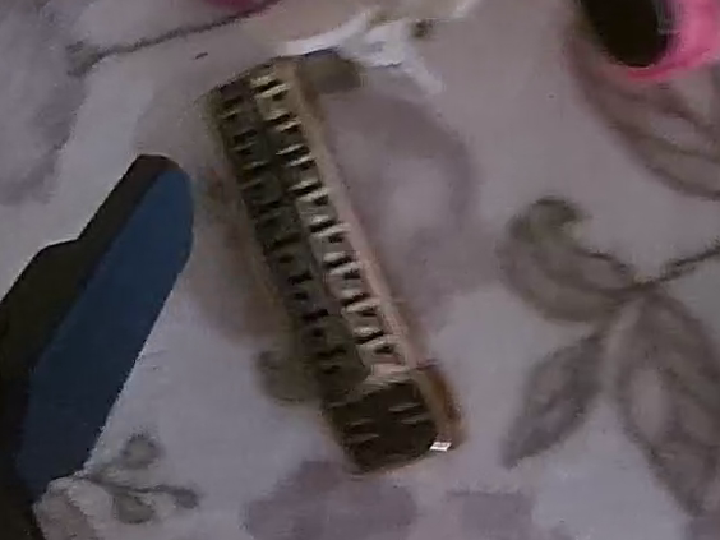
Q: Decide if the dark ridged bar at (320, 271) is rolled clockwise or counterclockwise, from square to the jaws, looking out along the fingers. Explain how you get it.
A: Ends: upper (241, 70); lower (411, 465)
Axis, lower to upper (right, down, forward): [-0.39, -0.91, 0.14]
Fingers: [0.11, -0.62, 0.78]
Result: CCW.
